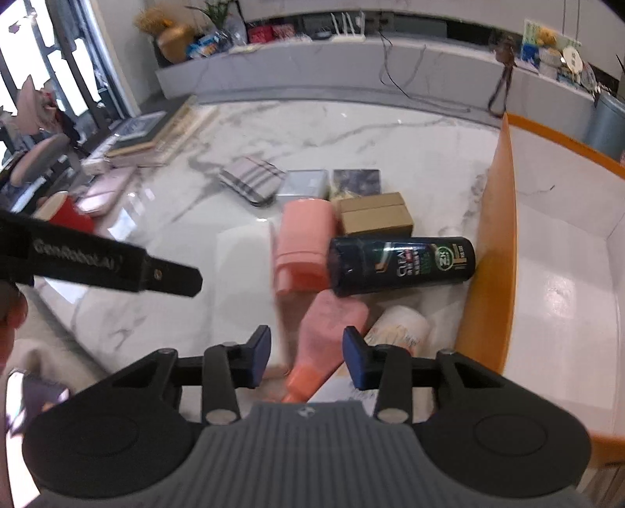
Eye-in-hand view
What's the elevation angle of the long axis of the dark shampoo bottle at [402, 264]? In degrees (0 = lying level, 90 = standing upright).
15°
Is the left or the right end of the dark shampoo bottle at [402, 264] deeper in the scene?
right
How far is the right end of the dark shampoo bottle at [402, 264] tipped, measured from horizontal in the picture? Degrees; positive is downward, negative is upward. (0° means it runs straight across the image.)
-4
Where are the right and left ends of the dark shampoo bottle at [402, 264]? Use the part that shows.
[475, 259] and [327, 270]
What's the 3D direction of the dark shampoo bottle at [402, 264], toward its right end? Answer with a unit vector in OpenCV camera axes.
[0.98, -0.05, 0.21]
